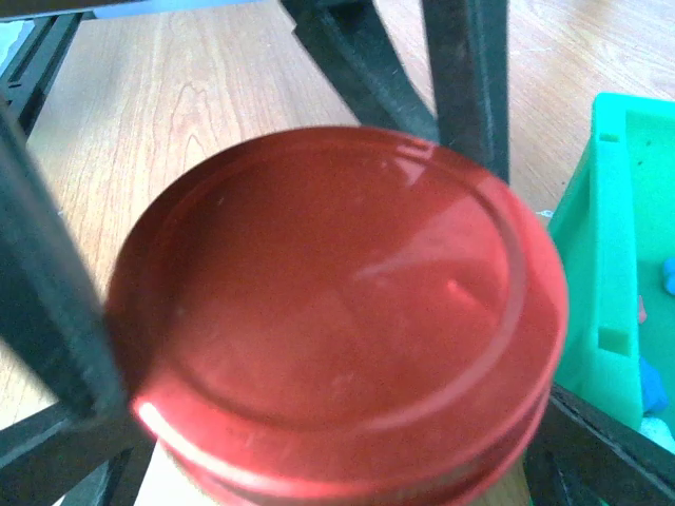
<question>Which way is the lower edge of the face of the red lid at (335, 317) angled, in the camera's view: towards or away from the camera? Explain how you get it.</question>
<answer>Normal (right, down, forward): x=0.00, y=-0.64, z=-0.77
Result: towards</answer>
